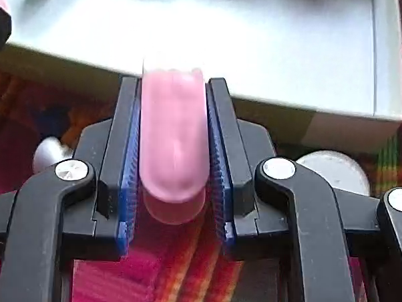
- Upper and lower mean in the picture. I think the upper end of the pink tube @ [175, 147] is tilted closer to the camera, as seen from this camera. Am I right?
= Nope.
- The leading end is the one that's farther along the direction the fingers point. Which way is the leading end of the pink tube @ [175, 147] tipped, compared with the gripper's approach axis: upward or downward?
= Up.
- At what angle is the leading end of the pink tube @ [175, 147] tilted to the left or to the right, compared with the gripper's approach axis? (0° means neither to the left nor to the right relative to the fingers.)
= Left by 1 degree.
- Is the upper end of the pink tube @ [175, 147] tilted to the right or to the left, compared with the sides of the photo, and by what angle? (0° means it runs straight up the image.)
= Left by 1 degree.
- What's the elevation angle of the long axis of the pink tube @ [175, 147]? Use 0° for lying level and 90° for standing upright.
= 6 degrees.
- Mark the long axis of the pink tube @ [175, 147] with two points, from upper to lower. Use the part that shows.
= [173, 69] and [177, 224]
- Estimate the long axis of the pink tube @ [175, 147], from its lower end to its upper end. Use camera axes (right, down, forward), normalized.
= (-0.05, -0.96, 0.28)
